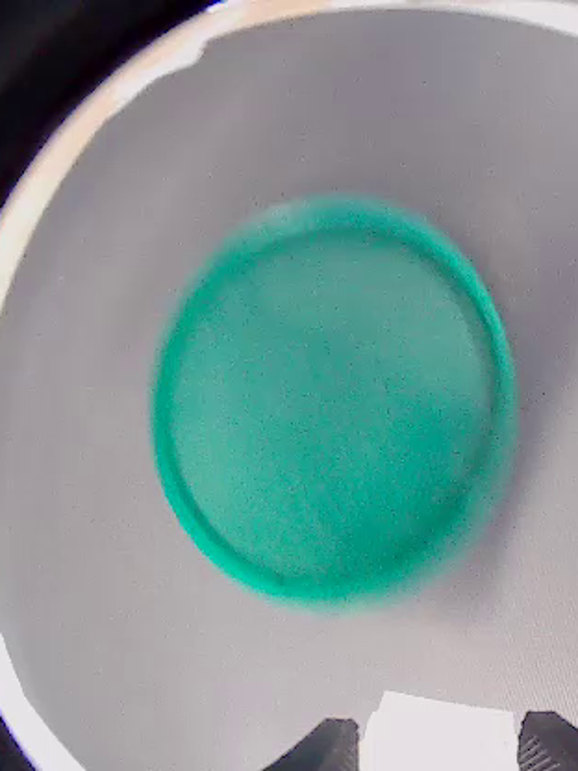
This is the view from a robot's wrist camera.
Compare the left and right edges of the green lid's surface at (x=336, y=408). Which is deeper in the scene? the left edge
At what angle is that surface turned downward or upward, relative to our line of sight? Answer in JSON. {"direction": "up", "degrees": 4}
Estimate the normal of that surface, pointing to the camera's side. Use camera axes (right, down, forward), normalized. [-0.31, -0.10, -0.94]
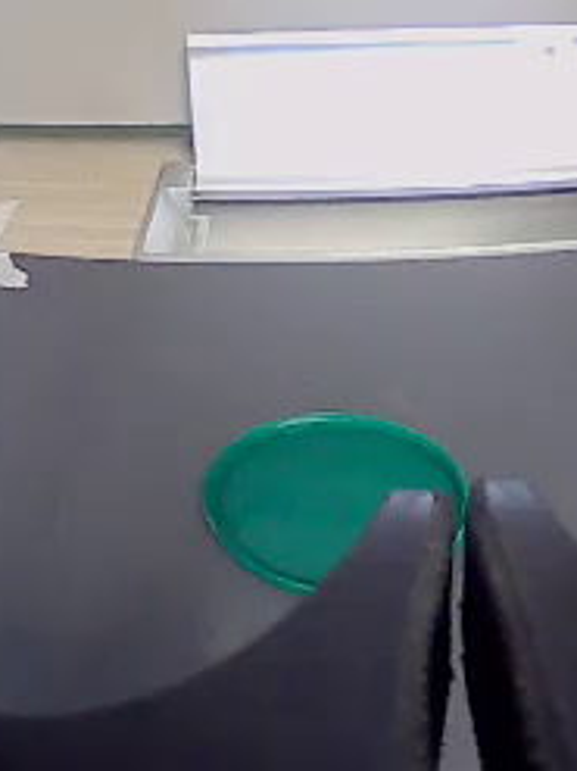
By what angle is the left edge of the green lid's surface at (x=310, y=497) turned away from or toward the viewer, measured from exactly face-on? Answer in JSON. {"direction": "away", "degrees": 5}
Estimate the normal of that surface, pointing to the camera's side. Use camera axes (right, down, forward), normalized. [-0.07, -0.75, -0.65]
